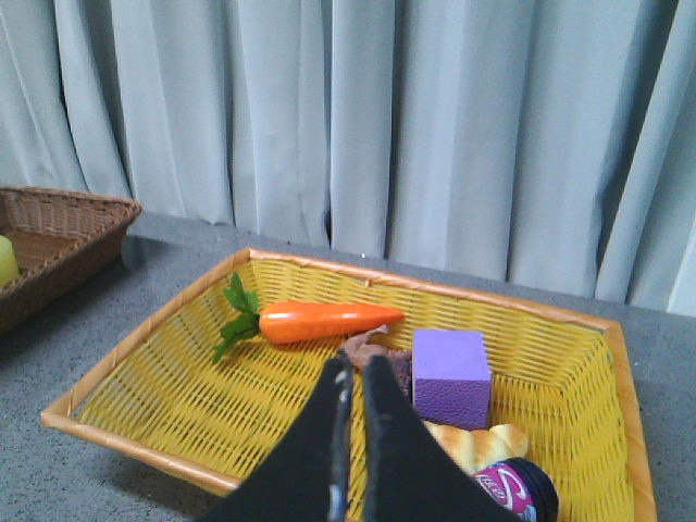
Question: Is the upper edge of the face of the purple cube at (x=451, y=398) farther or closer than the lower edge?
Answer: Closer

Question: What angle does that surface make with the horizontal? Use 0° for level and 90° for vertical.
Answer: 89°

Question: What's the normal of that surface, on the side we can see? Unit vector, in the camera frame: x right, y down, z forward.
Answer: [-0.09, 0.45, -0.89]

